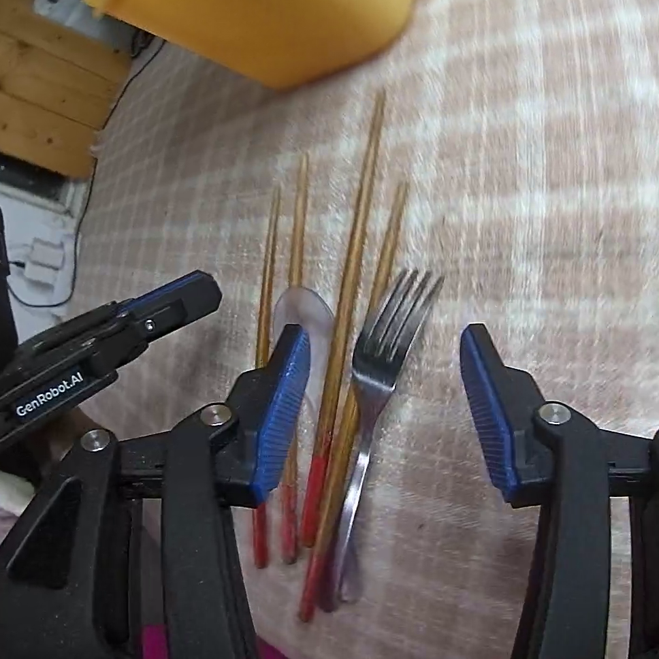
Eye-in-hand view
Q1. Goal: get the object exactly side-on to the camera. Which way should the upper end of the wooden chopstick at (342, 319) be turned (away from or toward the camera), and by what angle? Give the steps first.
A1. Ends: upper (384, 90); lower (307, 546)
Axis, lower to upper (right, down, forward): [0.17, -0.99, -0.01]
Result: turn it toward the camera by 2°

